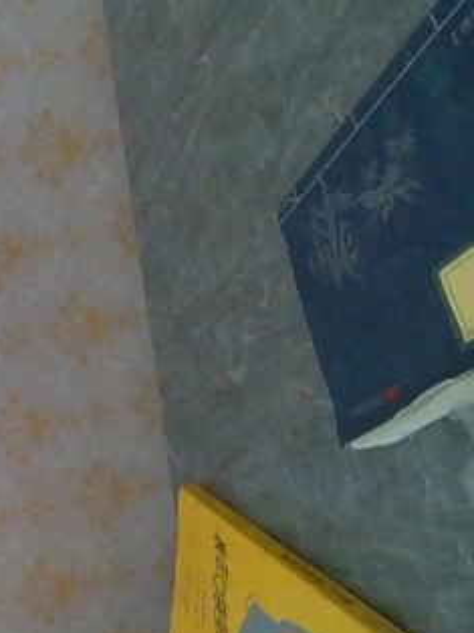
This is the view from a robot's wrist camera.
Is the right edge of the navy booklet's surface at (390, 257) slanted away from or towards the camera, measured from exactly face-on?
towards the camera

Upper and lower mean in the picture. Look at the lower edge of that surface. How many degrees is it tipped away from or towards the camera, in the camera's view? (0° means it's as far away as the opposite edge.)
1 degree away from the camera

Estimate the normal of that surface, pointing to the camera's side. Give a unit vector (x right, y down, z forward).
x=-0.88, y=0.04, z=-0.47

